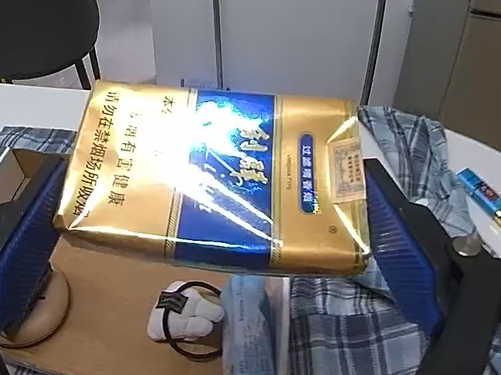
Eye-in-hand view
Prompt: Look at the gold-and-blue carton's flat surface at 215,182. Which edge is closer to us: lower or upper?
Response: the lower edge

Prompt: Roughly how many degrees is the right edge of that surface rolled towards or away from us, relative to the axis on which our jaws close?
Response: towards us by 1°

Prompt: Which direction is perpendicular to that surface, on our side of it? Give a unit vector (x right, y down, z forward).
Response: [0.07, -0.43, -0.90]

